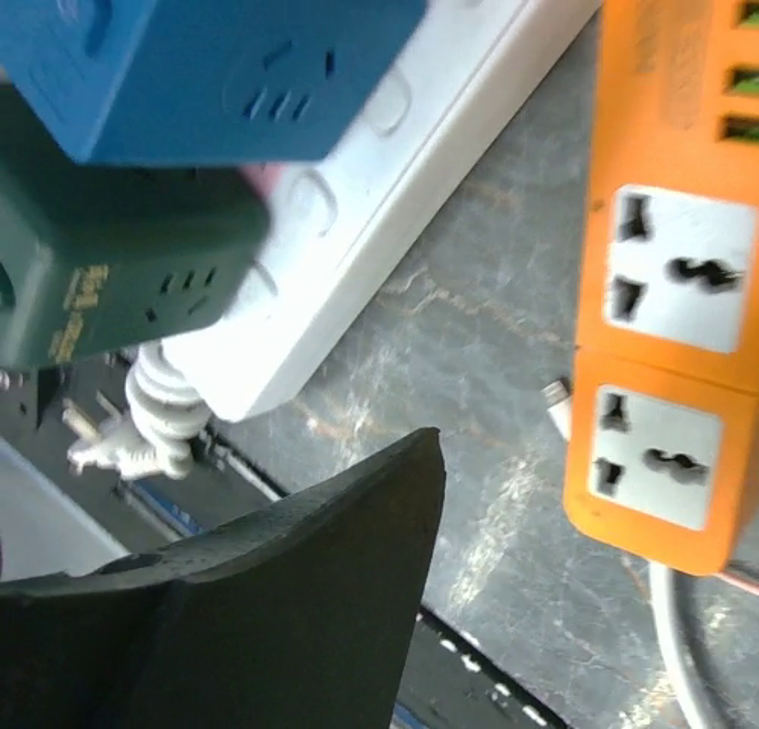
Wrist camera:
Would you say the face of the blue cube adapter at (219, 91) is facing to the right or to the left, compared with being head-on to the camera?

Right

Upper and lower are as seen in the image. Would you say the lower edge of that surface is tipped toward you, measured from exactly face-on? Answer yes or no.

No

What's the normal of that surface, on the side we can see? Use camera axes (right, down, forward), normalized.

(0.55, 0.80, -0.25)

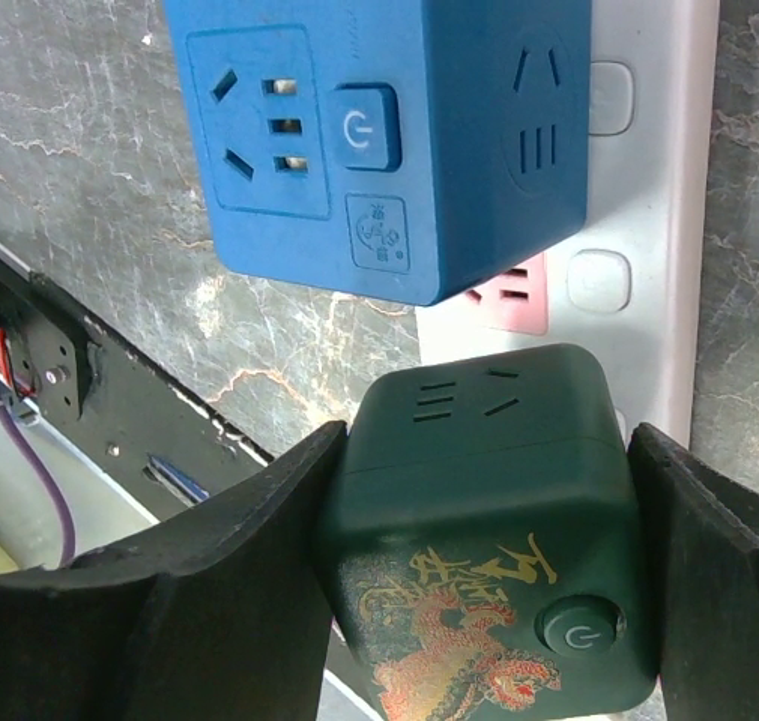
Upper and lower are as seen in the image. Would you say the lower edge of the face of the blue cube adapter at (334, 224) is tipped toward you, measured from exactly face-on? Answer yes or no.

No

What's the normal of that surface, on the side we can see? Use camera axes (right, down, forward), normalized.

(-0.63, 0.37, -0.68)

